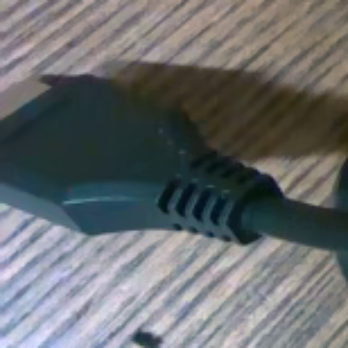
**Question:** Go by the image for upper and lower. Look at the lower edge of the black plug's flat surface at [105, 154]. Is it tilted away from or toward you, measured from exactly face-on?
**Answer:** Toward me

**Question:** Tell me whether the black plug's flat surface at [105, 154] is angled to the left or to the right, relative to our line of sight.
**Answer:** To the left

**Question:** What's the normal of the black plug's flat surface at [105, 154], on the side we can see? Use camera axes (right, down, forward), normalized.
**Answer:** [-0.48, -0.38, -0.79]

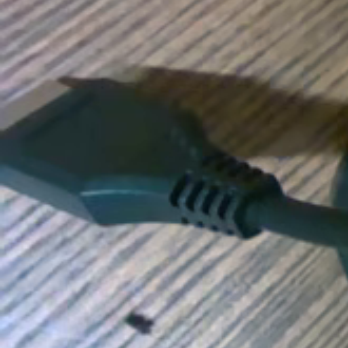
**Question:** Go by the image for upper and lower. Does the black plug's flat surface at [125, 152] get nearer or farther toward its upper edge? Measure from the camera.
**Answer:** Farther

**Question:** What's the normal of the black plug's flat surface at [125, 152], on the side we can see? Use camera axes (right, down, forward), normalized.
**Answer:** [-0.43, -0.50, -0.75]

